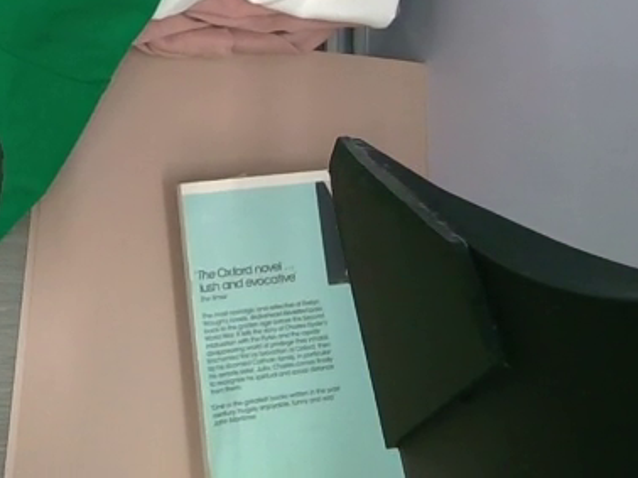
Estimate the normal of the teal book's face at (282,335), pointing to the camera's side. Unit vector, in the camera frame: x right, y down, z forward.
x=0.35, y=0.03, z=-0.93
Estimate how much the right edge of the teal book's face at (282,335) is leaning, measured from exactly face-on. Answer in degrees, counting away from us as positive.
18
